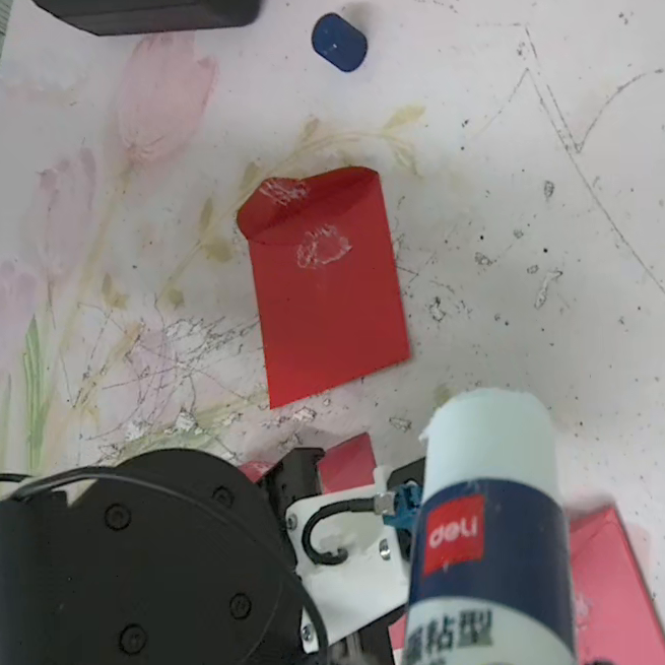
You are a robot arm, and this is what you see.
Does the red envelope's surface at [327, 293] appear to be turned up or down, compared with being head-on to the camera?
up
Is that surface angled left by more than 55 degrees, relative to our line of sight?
nope
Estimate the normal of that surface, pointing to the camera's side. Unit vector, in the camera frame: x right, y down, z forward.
x=-0.64, y=-0.09, z=-0.77
